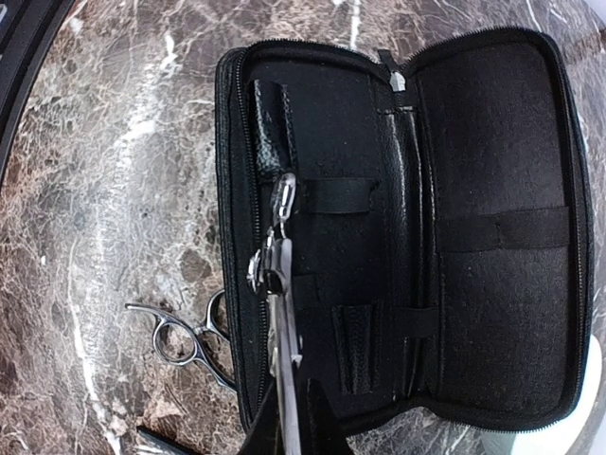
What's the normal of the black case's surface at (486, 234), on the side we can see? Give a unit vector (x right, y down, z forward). [-0.71, 0.05, -0.71]
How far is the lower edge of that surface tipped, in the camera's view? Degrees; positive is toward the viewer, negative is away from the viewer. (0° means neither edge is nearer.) -4
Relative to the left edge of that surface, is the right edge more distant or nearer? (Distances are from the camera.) Nearer
